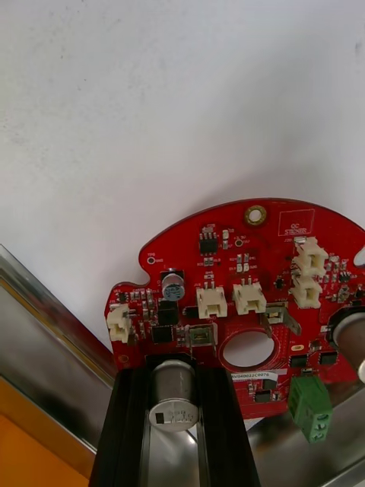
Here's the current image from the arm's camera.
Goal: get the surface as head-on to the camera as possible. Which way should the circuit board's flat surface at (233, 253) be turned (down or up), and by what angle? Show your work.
Normal (right, down, forward): x=0.06, y=0.34, z=-0.94
Result: Turn it 22 degrees up.
